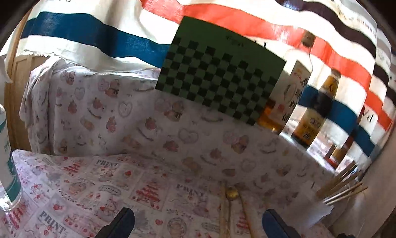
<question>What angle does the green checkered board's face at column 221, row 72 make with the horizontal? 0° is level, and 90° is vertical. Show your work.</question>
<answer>Normal (right, down, forward): [-0.05, 0.32, -0.95]
Up: [0.36, -0.90, -0.25]
Result: 86°.</answer>
